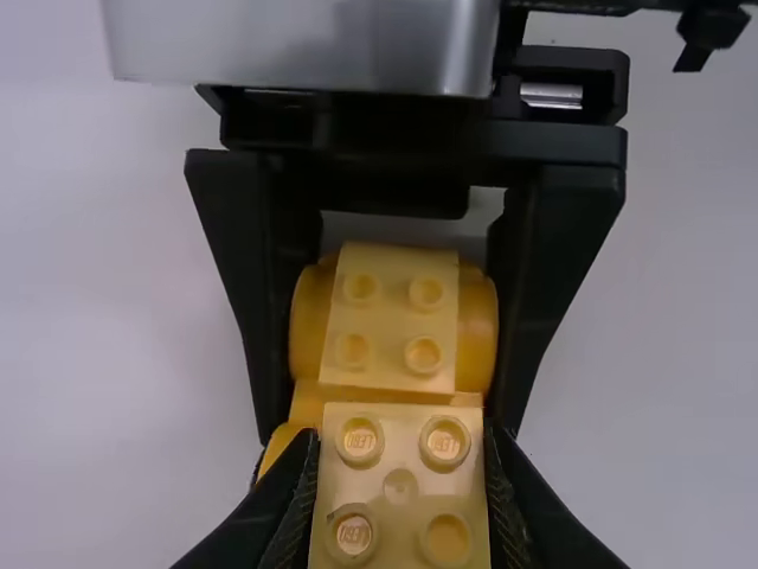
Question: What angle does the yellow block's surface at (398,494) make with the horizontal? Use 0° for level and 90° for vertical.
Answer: 3°.

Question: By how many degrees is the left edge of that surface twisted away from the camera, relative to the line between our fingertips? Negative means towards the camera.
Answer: 1

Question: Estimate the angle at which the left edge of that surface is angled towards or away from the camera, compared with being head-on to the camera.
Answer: 0°.

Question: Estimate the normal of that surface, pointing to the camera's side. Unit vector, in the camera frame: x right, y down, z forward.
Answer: (-0.04, -0.47, -0.88)

